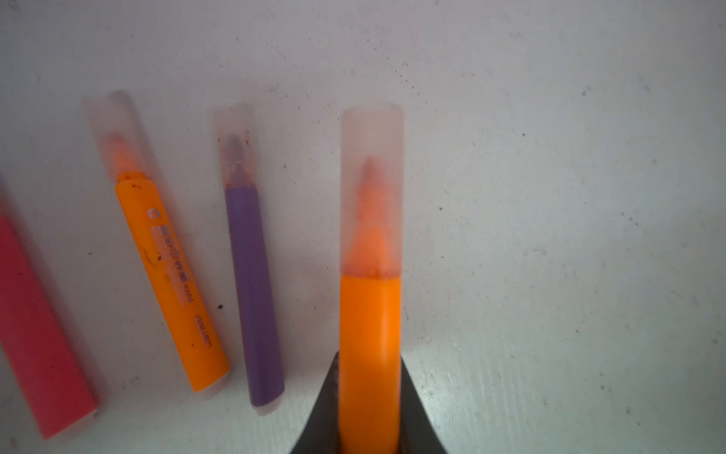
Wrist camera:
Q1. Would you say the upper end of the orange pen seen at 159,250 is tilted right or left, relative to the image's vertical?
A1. left

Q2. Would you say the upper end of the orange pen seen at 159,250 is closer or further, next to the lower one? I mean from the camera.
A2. further

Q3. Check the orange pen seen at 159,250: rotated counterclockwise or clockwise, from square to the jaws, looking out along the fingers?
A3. counterclockwise

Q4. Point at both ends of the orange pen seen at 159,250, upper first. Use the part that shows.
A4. 95,91 and 214,386

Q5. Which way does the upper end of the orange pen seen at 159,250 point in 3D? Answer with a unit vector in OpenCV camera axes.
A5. (-0.46, -0.88, 0.08)

